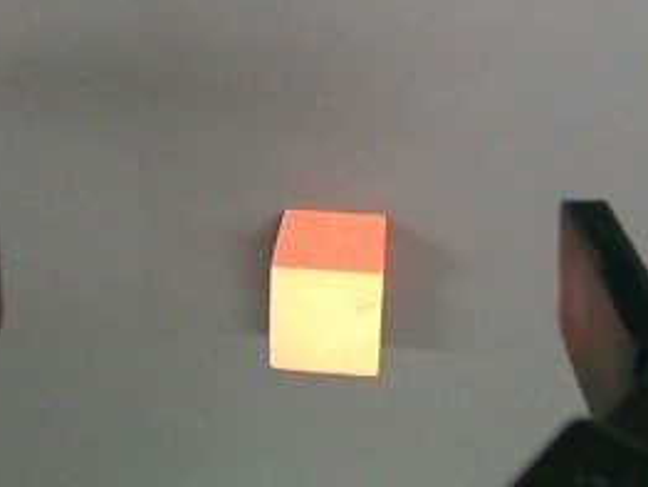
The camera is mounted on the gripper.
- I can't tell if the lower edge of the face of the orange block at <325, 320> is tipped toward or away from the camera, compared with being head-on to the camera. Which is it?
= Away.
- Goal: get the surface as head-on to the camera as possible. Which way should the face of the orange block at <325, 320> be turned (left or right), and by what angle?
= Turn it right by 5 degrees.
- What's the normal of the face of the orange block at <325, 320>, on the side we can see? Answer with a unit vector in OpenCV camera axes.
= x=-0.07, y=0.51, z=-0.86
